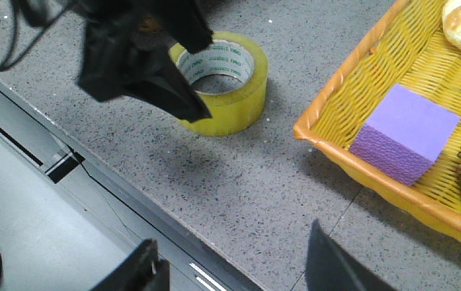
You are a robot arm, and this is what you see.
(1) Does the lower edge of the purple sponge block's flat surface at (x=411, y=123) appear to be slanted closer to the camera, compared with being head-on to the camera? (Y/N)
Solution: Y
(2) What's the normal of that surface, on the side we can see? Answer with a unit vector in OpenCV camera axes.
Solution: [0.04, -0.56, -0.83]
